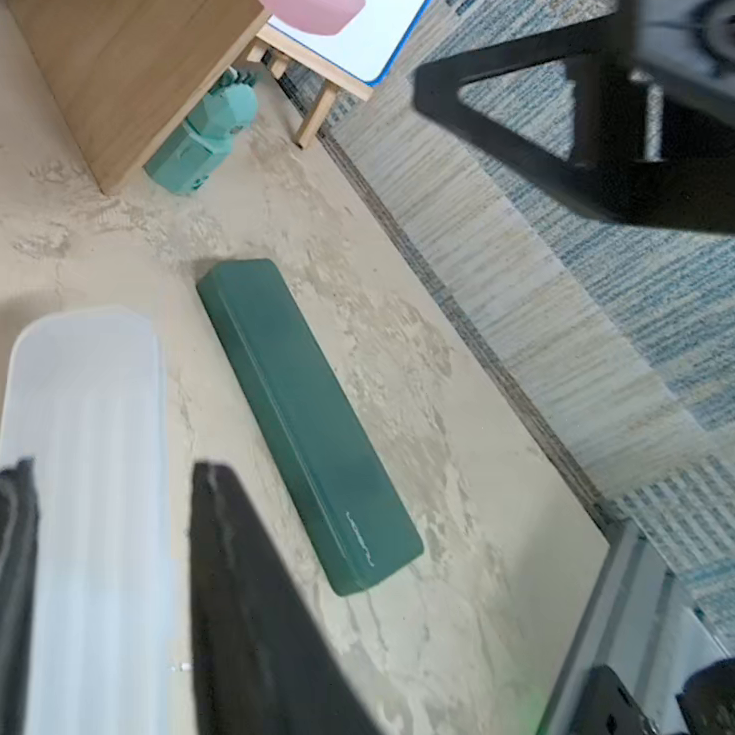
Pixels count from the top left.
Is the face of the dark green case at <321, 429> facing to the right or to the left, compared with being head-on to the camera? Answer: right
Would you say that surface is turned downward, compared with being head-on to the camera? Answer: no
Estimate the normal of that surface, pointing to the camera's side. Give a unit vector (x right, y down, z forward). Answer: [0.70, -0.47, -0.54]
